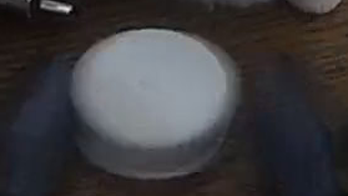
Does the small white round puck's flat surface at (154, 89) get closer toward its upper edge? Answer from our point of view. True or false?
false
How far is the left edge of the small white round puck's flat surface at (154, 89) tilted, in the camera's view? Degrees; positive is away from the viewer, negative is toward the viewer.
-2
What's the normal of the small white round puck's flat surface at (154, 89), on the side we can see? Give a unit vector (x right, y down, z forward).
(0.04, -0.55, -0.83)
